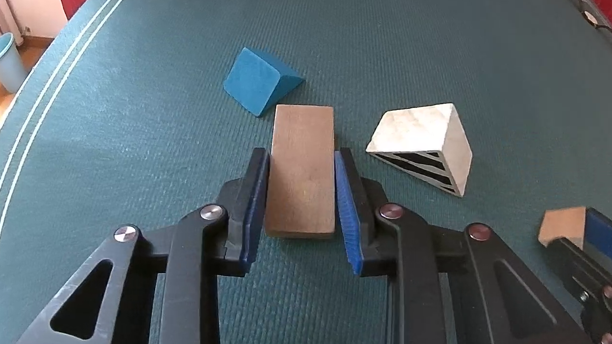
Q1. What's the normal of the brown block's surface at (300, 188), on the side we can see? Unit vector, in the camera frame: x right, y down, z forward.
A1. (0.01, -0.27, -0.96)

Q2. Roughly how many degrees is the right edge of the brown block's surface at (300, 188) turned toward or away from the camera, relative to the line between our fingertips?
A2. 0 deg

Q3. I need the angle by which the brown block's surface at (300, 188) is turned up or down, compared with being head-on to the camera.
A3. up by 13 deg

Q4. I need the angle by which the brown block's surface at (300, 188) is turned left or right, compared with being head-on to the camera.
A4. 0 deg

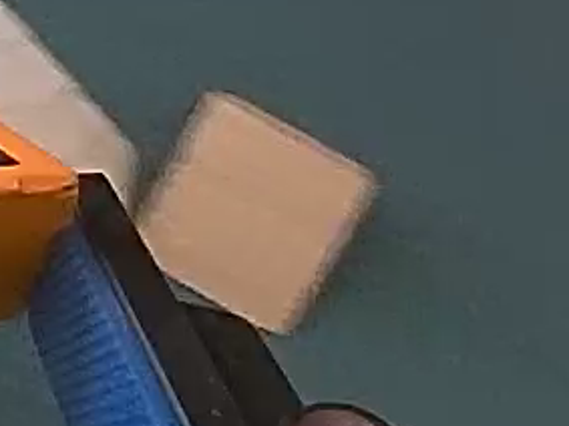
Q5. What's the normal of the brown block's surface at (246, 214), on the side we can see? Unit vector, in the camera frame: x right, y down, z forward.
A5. (-0.04, 0.10, -0.99)

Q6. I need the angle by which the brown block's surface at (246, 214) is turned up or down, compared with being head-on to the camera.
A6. down by 6 deg

